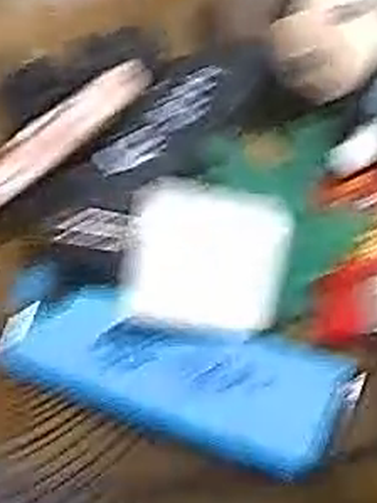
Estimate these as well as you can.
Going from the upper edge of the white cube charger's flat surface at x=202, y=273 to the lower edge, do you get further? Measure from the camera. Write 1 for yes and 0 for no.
1
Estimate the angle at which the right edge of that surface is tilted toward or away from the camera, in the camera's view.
4 degrees away
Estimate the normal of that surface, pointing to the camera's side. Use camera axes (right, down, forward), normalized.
(0.06, 0.20, -0.98)
